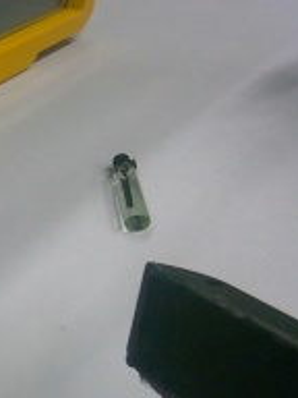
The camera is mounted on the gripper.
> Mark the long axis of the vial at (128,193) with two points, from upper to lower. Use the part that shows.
(119,154) and (137,231)
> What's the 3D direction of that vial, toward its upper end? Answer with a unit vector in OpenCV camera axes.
(-0.16, -0.60, 0.78)
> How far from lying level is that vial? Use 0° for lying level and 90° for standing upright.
0°
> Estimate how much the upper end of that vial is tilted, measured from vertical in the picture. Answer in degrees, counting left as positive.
13
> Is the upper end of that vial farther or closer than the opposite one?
farther
